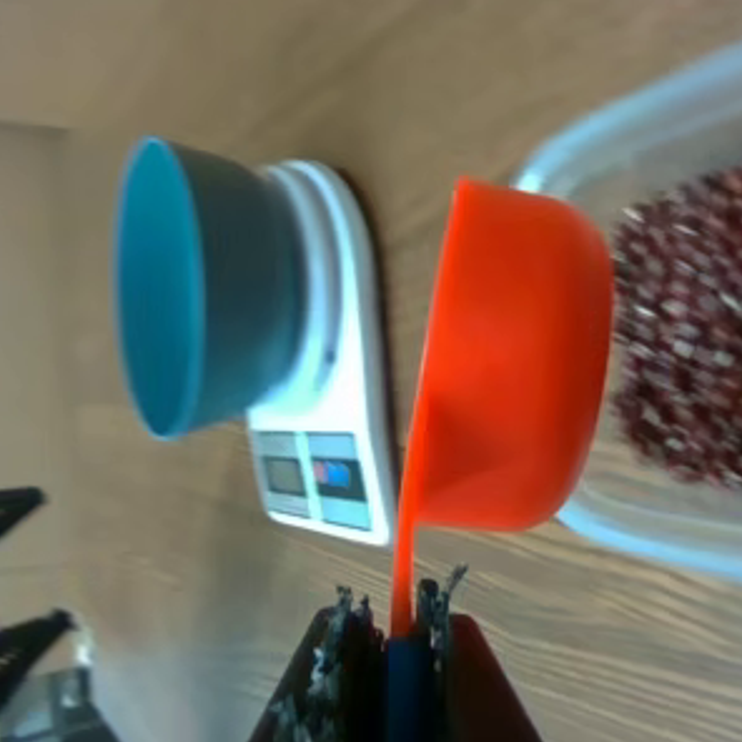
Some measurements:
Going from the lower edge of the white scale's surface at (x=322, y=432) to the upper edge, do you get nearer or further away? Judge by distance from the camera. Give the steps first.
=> Normal (right, down, forward): (-0.84, 0.16, -0.51)
Result: nearer
